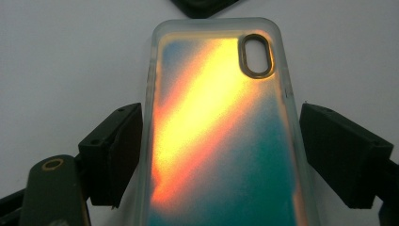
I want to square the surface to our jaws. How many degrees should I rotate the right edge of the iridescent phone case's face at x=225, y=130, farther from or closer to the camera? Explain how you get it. Normal (right, down, forward): (0.00, -0.39, -0.92)
Line between the fingertips: (1.00, 0.00, 0.00)
Result: 0 deg
